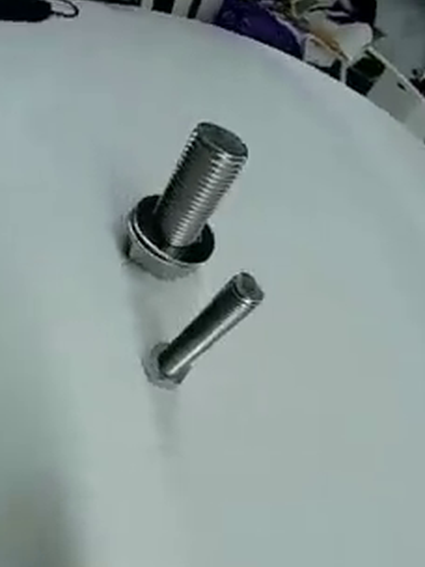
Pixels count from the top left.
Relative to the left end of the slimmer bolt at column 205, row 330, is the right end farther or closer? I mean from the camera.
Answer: closer
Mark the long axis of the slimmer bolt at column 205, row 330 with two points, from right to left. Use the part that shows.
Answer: column 256, row 280 and column 151, row 379
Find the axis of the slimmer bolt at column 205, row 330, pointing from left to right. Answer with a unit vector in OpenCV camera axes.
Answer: (0.49, -0.54, -0.69)
